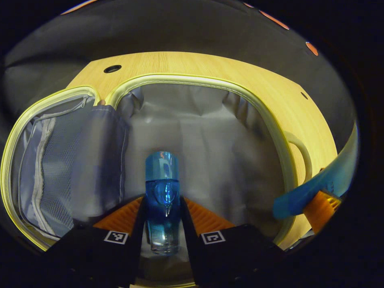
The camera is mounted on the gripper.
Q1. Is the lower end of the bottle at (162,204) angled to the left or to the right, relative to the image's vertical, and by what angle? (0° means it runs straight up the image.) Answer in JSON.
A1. {"direction": "right", "degrees": 1}

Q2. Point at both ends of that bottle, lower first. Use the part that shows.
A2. (163,255) and (161,151)

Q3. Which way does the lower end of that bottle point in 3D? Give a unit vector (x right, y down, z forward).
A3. [0.10, 0.92, -0.38]

